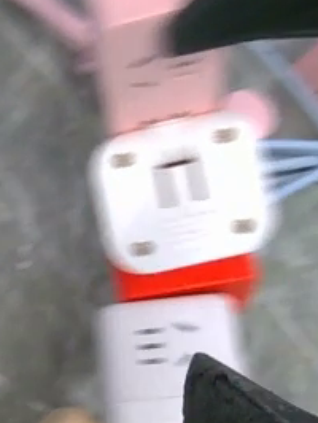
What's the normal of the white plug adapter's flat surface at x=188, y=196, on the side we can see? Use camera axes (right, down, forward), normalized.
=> x=0.04, y=-0.03, z=-1.00
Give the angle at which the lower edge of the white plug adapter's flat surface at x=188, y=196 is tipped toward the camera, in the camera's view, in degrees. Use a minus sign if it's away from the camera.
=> 3
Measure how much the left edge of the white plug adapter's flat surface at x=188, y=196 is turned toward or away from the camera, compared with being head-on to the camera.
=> 4 degrees toward.
